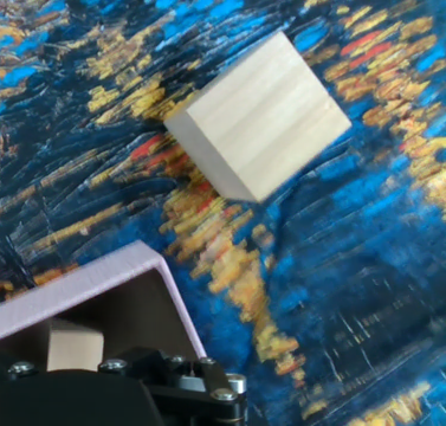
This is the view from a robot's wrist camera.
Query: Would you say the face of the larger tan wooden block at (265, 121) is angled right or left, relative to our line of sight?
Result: right
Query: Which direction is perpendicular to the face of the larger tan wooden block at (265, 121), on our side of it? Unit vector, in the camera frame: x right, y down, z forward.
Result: (0.30, 0.06, -0.95)
